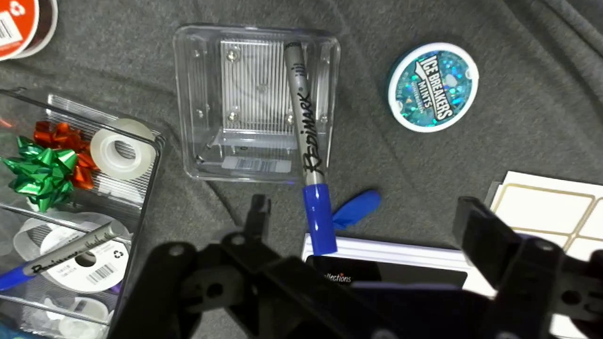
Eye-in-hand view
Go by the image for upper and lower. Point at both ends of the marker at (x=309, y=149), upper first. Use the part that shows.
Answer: (x=292, y=41) and (x=326, y=254)
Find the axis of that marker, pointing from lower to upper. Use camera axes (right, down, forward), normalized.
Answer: [-0.13, -0.93, 0.35]
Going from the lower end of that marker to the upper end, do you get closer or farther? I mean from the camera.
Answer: farther
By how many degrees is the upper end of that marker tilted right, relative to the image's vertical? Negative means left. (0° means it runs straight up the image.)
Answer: -9
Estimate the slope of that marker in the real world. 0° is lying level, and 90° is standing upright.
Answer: 44°
